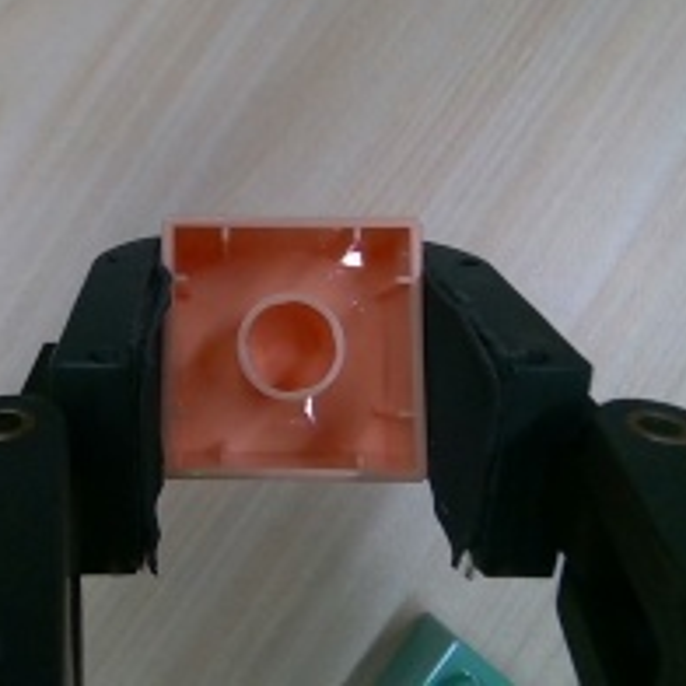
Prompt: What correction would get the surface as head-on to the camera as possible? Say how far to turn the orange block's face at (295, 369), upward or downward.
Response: Turn it down by 5 degrees

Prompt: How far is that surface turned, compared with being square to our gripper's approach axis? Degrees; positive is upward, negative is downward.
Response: 31

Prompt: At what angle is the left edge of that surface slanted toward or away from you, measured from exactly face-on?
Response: Toward by 5 degrees

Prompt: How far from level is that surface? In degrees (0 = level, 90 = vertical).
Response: 1 degree

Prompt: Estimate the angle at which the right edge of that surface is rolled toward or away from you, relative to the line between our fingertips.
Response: Toward by 1 degree

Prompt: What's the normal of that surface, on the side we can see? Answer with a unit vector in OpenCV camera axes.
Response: (0.14, -0.13, -0.98)

